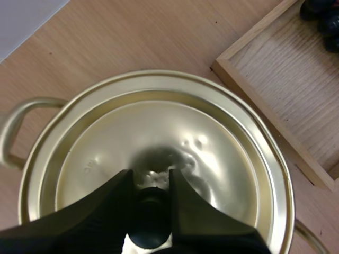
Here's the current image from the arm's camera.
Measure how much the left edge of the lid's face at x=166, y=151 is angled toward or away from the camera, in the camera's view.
3 degrees away
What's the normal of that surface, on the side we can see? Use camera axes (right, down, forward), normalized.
[-0.03, 0.03, -1.00]
